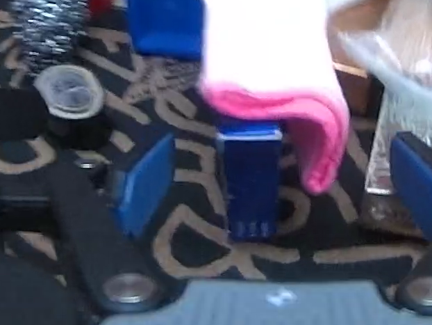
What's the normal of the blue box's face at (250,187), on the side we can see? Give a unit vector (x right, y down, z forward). (0.00, 0.73, -0.68)
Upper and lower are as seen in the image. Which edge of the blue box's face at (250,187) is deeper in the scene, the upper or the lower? the lower edge
